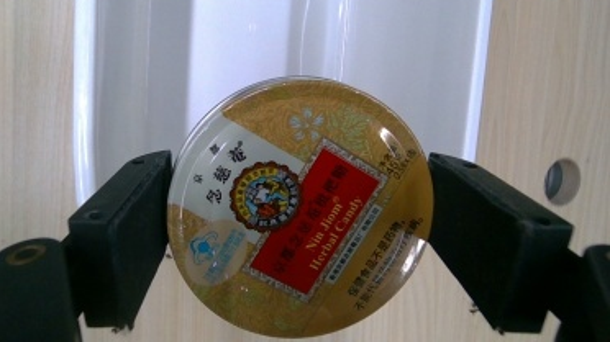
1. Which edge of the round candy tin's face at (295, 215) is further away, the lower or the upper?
Lower
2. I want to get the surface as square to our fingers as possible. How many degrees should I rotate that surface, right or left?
Turn it left by 4°
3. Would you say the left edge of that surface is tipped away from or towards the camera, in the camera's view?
Towards
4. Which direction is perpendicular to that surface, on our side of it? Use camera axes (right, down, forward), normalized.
x=0.19, y=0.23, z=-0.96
